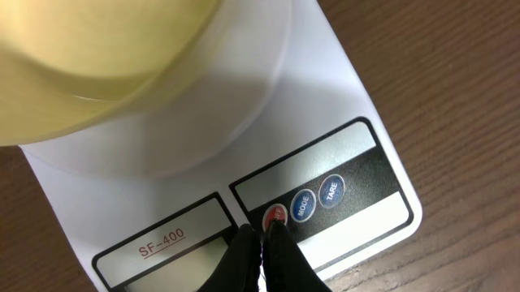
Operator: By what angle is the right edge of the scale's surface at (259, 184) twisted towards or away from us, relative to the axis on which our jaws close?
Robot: 0°
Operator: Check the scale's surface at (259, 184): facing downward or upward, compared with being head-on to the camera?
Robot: down
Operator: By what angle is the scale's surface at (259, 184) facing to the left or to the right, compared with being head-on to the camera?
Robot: 0°
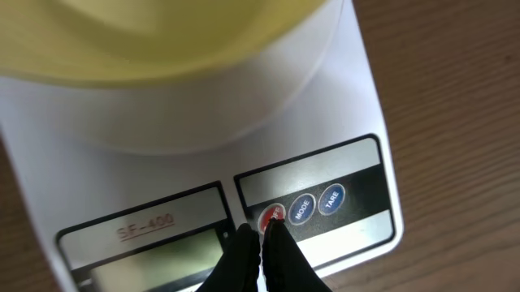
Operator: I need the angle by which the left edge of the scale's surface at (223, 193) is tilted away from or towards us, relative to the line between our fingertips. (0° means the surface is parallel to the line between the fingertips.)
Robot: 10° towards
